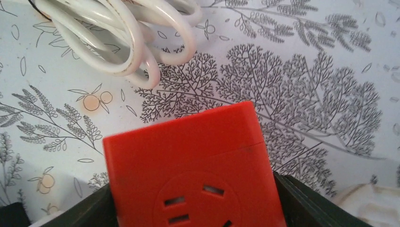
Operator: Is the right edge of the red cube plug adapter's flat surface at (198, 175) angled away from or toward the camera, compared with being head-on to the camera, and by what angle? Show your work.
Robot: Normal (right, down, forward): [0.01, -0.07, -1.00]
Result: 0 degrees.
